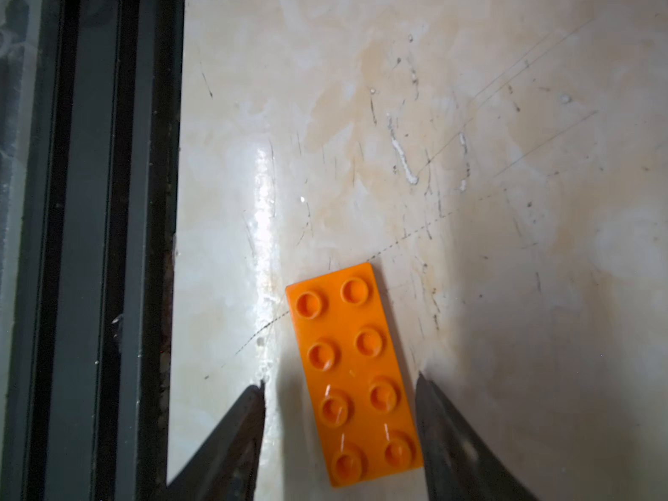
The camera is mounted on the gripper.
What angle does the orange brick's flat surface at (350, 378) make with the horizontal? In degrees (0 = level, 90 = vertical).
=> 5°
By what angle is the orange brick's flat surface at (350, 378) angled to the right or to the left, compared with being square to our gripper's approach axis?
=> 0°
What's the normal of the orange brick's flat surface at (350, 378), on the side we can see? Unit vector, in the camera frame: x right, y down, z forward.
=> [-0.02, -0.08, -1.00]
